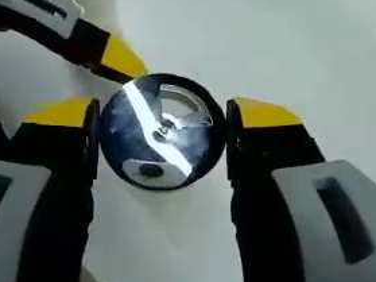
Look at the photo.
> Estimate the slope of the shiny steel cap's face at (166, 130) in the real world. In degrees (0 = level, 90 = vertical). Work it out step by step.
Normal (right, down, forward): [0.16, -0.05, -0.99]
Up: [0.11, -0.11, -0.99]
Result: 5°.
